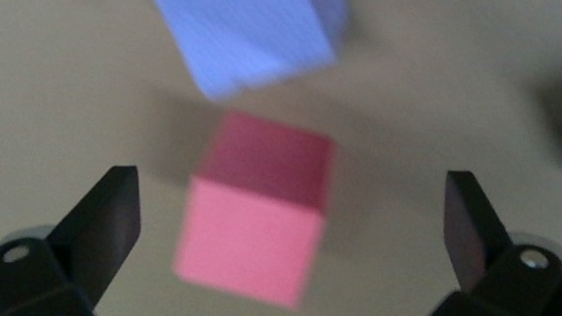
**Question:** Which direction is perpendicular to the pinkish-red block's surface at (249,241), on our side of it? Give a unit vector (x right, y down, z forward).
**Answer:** [-0.15, 0.59, -0.79]

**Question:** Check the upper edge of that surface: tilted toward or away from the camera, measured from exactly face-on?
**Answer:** toward the camera

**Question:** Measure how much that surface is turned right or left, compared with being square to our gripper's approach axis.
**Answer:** 5 degrees left

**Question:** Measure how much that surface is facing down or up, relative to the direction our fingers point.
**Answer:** 14 degrees down

